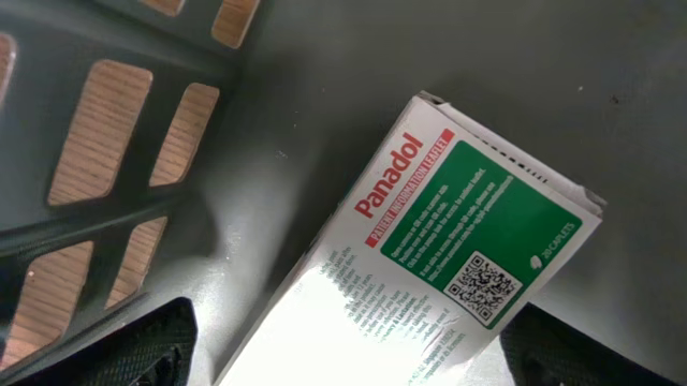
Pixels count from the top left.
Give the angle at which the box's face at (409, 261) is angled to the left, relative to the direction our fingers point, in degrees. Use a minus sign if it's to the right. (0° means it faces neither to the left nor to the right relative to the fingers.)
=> 5
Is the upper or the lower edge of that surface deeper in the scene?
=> the lower edge
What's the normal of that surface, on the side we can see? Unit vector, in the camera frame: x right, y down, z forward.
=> x=-0.10, y=0.17, z=-0.98
